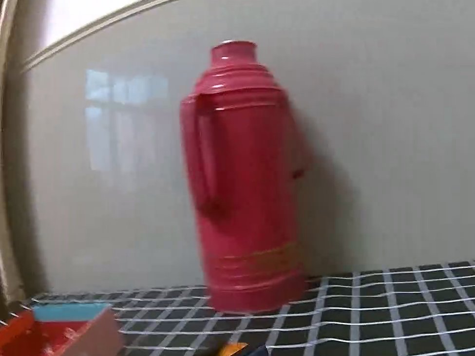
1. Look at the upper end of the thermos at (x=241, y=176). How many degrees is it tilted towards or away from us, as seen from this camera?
2 degrees towards
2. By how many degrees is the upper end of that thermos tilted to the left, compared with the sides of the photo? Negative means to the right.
5
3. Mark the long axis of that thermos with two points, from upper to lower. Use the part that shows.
(x=237, y=40) and (x=259, y=313)
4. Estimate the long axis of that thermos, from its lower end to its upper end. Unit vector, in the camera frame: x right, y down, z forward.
[-0.11, -0.99, -0.03]
